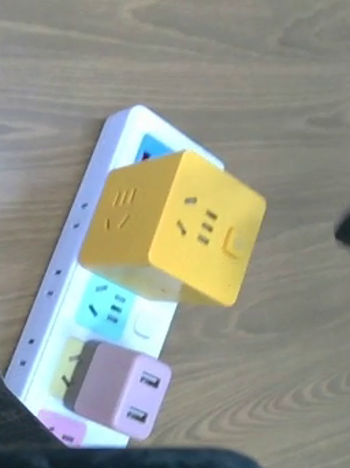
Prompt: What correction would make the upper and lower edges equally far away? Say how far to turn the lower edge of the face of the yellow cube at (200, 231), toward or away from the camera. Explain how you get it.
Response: Normal (right, down, forward): (0.65, -0.06, -0.76)
Result: Turn it away from the camera by 4°.

